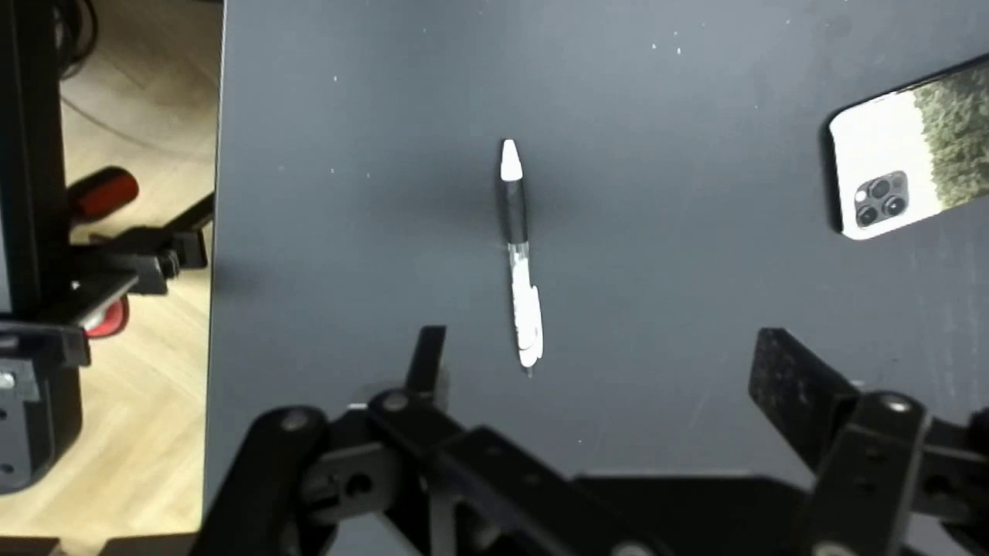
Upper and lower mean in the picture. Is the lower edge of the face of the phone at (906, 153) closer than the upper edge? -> no
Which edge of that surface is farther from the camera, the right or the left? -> right
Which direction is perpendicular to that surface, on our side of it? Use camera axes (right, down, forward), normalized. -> (0.07, 0.37, -0.93)
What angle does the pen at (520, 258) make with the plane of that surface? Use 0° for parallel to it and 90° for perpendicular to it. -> 0 degrees
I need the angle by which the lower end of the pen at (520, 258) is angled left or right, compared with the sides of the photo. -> 6 degrees right
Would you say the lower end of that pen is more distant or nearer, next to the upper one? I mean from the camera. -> more distant
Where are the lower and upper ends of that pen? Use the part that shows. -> (532, 375) and (507, 139)
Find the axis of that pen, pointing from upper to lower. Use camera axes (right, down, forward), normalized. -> (0.12, 0.92, 0.38)
